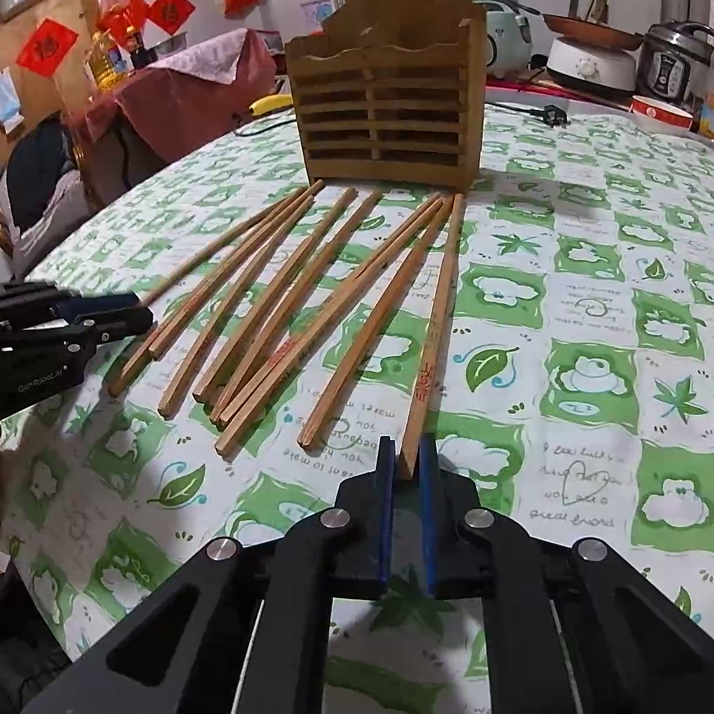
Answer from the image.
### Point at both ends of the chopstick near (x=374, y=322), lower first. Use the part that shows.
(x=301, y=447) and (x=452, y=201)

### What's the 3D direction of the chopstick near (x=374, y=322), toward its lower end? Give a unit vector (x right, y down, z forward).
[-0.44, 0.73, -0.53]

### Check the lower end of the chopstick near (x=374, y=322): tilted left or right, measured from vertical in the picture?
left

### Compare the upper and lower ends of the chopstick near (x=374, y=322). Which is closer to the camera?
the lower end

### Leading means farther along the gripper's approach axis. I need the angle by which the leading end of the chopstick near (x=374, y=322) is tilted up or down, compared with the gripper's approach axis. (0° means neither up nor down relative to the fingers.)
up by 36 deg

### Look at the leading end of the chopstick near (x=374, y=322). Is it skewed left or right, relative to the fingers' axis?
right

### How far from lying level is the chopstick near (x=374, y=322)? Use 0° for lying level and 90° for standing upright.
1 deg

